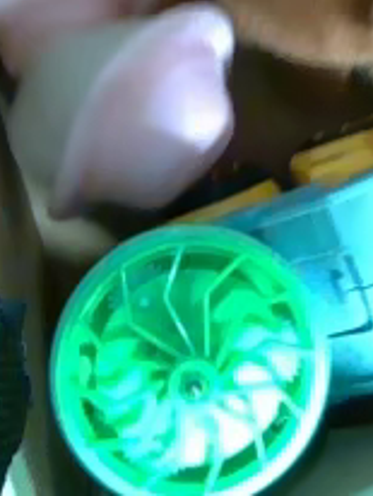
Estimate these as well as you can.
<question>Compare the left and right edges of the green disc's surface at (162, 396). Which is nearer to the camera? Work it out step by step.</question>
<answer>Normal (right, down, forward): x=-0.12, y=0.00, z=-0.99
Result: right</answer>
